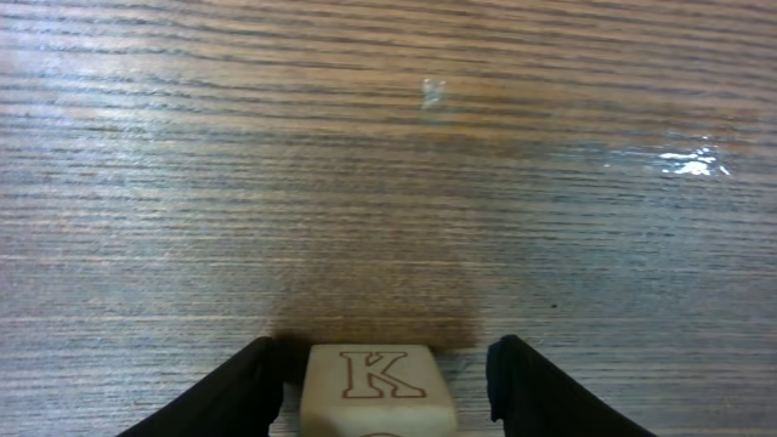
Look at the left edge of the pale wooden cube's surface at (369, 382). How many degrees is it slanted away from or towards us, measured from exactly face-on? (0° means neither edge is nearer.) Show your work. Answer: Normal (right, down, forward): (0.05, -0.99, -0.13)
Result: towards us by 4 degrees
